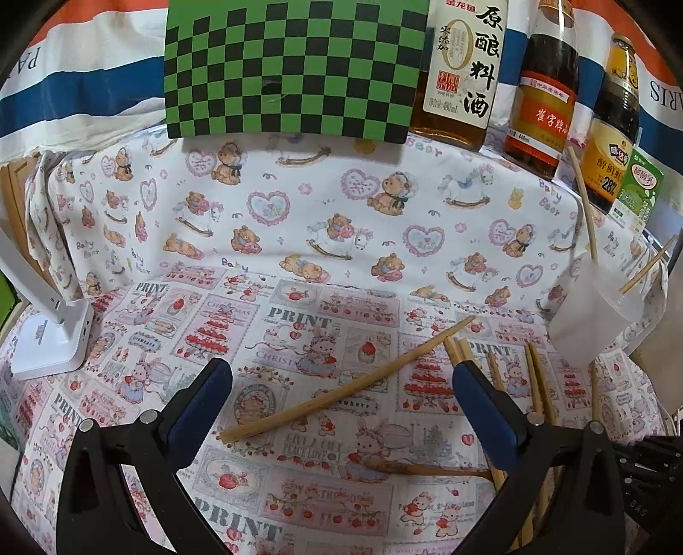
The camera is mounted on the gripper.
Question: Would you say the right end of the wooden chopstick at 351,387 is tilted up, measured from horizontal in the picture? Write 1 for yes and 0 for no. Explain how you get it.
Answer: Ends: right 474,316; left 221,440
Result: 1

